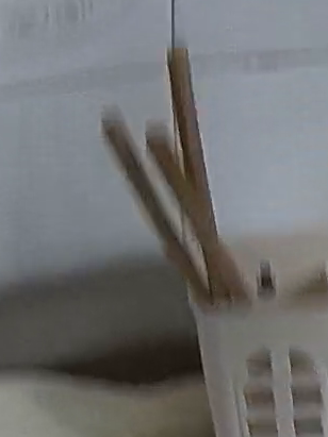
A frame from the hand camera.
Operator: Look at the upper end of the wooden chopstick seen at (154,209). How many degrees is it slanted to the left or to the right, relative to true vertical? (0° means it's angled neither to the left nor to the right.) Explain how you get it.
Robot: Ends: upper (105,114); lower (208,303)
Axis, lower to upper (right, down, forward): (-0.41, -0.71, -0.56)
Up: (-0.12, -0.91, -0.39)
Result: 19 degrees left
